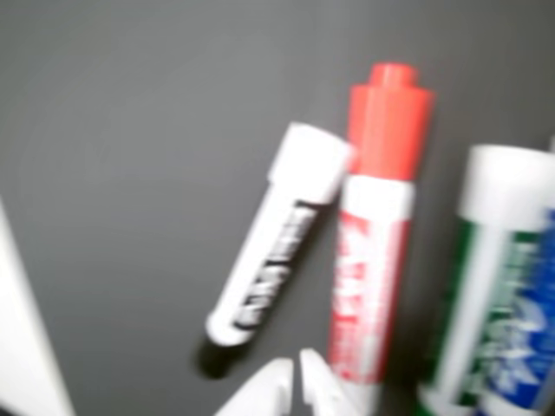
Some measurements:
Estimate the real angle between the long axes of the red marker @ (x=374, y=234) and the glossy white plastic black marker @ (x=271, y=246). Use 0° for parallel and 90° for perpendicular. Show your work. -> Ends: lower (x=349, y=410); upper (x=398, y=63)
Axis, upper to lower (right, down, forward): [-0.04, 0.96, 0.26]
Other ends: upper (x=326, y=131); lower (x=212, y=372)
Other axis, lower to upper: [0.38, -0.84, -0.39]
Result: 22°
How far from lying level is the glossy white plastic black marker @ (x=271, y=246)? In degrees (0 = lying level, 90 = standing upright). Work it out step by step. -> Ends: upper (x=326, y=131); lower (x=212, y=372)
Axis, lower to upper (right, down, forward): [0.38, -0.84, -0.39]
Up: [-0.33, 0.31, -0.89]
Result: 2°
